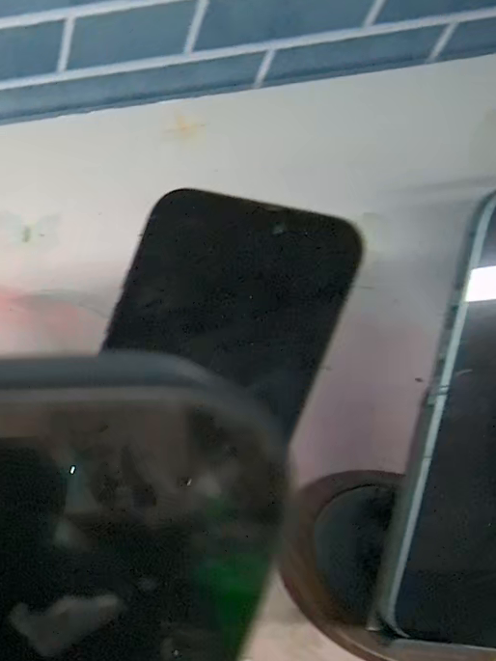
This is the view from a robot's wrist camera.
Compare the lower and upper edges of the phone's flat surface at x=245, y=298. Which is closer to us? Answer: Lower.
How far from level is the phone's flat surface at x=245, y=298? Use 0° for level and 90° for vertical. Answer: 34 deg.
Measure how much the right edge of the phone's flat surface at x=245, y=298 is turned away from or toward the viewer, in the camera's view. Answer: Away by 14 deg.
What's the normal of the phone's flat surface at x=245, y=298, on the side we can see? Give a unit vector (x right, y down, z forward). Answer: (0.24, -0.20, -0.95)
